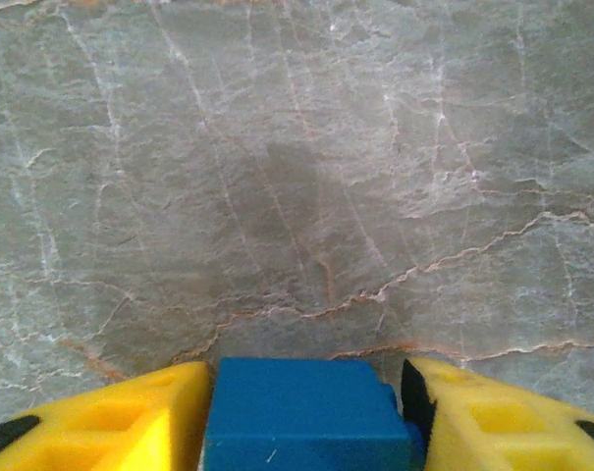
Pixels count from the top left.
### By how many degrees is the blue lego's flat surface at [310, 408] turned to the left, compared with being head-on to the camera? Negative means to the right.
-7

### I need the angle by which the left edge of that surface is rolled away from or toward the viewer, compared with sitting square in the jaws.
Toward the viewer by 5 degrees.

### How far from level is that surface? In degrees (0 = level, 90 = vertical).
82 degrees.

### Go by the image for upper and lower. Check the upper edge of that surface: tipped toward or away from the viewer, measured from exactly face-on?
Away from the viewer.

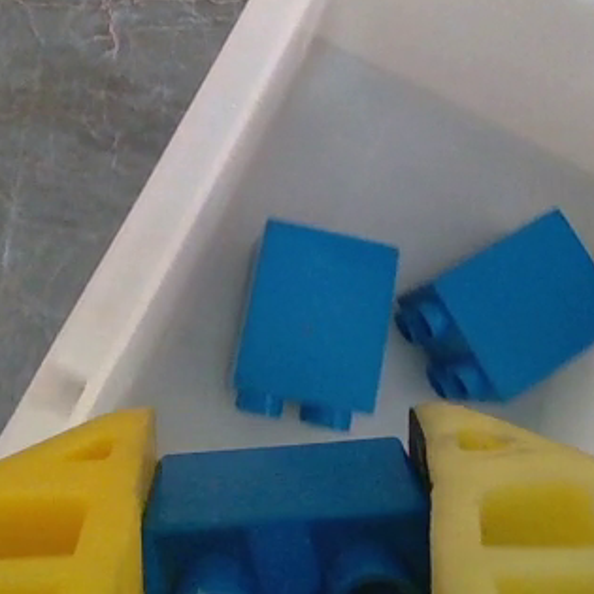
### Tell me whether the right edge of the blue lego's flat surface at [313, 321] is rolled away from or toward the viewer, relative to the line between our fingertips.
Away from the viewer.

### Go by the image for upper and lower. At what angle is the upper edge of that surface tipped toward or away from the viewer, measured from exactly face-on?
Away from the viewer by 4 degrees.

